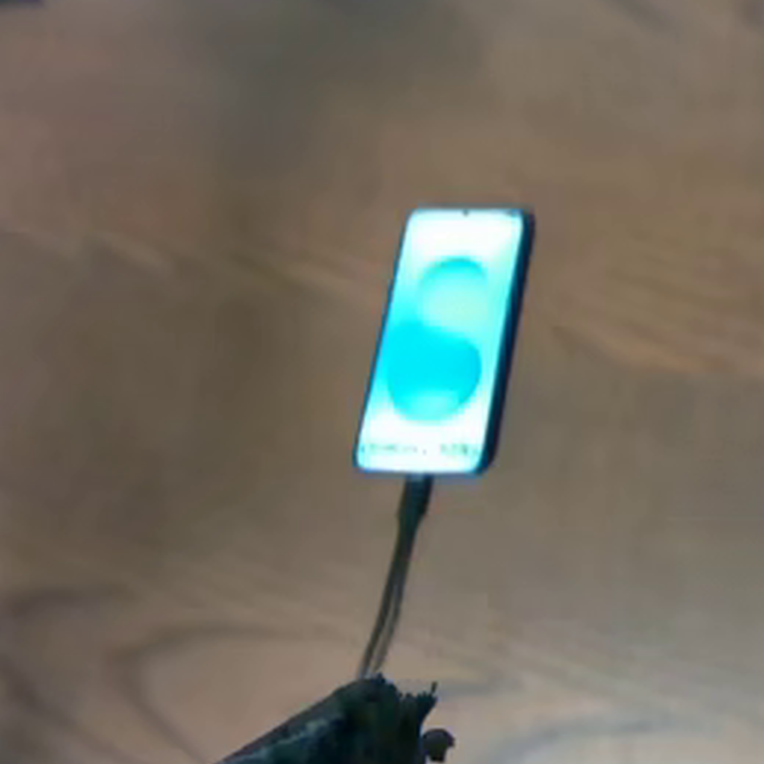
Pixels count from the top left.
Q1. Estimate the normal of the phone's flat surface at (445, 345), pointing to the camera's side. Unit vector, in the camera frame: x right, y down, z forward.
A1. [-0.51, -0.30, -0.81]

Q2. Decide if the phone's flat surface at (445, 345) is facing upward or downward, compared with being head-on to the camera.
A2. Up.

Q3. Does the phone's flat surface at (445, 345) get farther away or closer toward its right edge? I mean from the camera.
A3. Closer.

